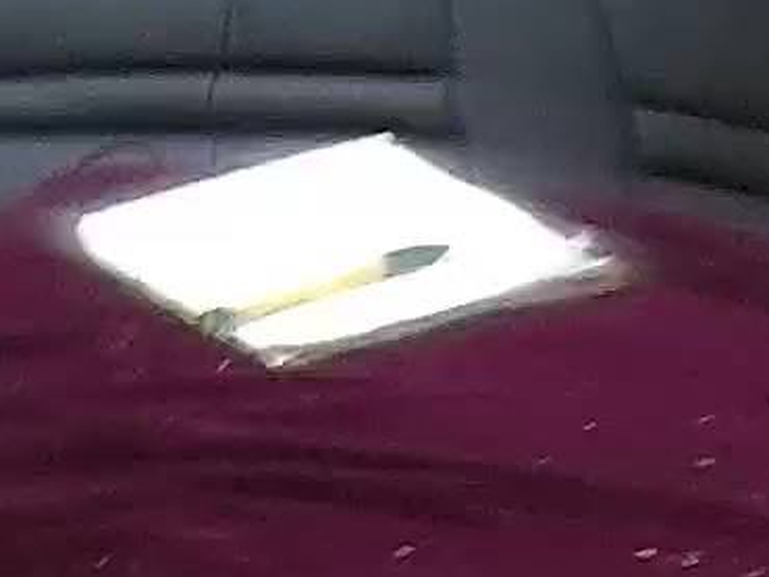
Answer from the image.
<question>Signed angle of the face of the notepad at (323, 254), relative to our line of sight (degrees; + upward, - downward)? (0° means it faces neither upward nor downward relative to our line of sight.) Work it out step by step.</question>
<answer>Normal (right, down, forward): [-0.02, -0.91, -0.42]
Result: 66</answer>
